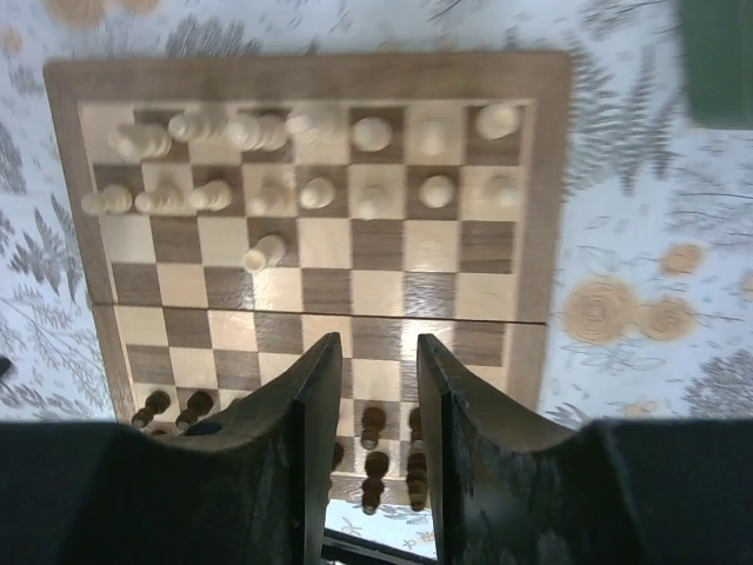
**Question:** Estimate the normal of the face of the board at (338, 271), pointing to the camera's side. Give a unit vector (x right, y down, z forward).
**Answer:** [-0.12, 0.30, -0.95]

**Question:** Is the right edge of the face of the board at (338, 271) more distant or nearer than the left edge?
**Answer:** nearer

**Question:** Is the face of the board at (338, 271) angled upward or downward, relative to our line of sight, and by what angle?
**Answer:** down by 16 deg

